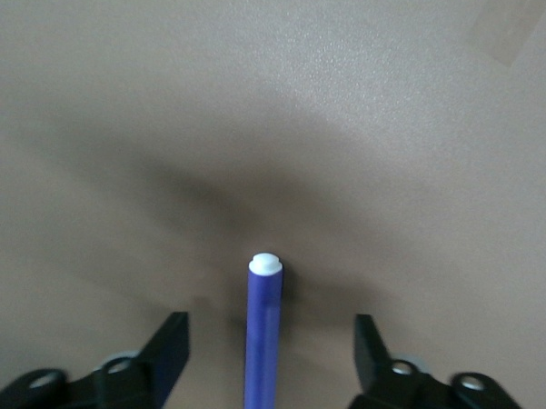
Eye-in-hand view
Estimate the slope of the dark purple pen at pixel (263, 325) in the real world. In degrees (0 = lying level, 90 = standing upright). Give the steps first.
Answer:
Ends: upper (268, 253); lower (259, 408)
Axis, lower to upper (right, down, forward): x=0.06, y=-0.96, z=-0.26
Up: x=-0.05, y=0.26, z=-0.96
Result: 1 deg
